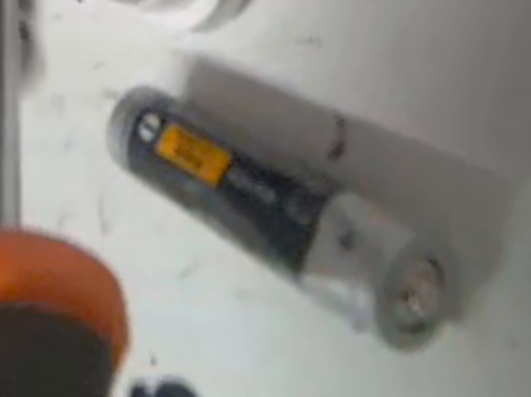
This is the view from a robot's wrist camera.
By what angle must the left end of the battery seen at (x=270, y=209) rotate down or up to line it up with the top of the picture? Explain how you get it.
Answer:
Ends: left (x=112, y=114); right (x=443, y=314)
Result: turn it down by 31 degrees
